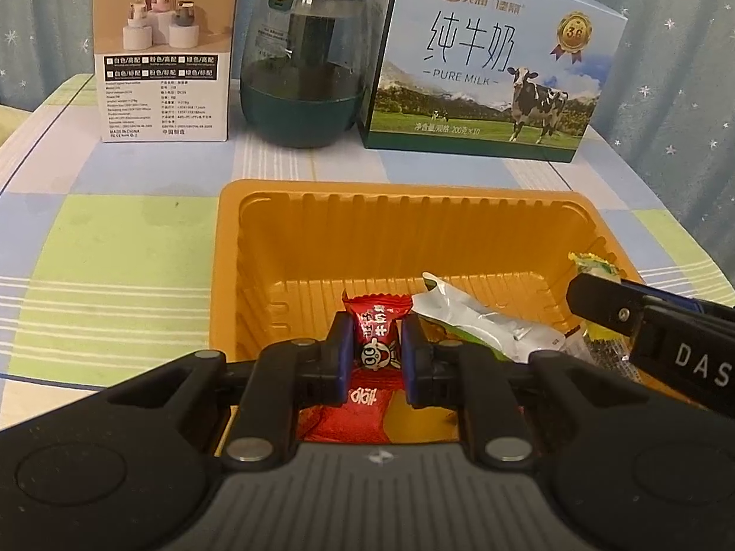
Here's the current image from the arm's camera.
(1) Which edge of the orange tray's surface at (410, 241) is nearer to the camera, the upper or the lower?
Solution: Upper.
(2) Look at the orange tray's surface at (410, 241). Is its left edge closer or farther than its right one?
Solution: Closer.
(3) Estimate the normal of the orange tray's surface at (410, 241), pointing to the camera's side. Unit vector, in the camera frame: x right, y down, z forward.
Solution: [0.20, 0.61, -0.77]
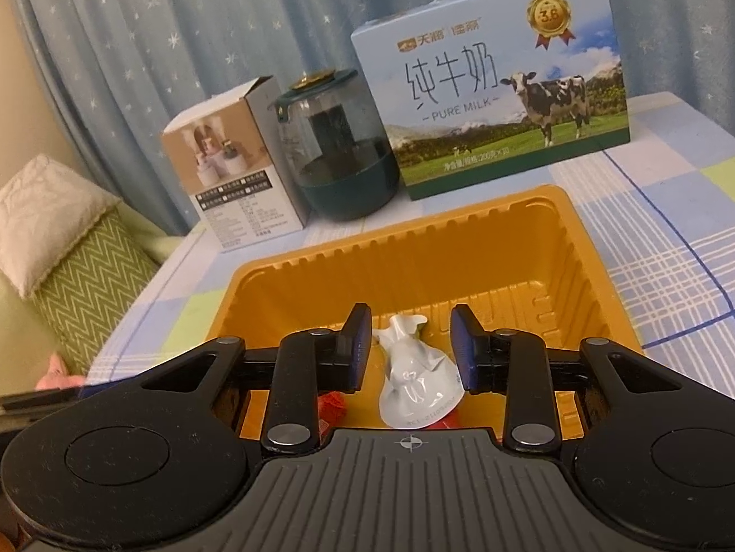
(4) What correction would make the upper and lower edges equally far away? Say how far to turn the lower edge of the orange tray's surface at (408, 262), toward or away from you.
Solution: Turn it toward me by 28 degrees.
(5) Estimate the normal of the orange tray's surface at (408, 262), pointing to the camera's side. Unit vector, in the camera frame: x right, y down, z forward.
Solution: [-0.18, 0.50, -0.85]
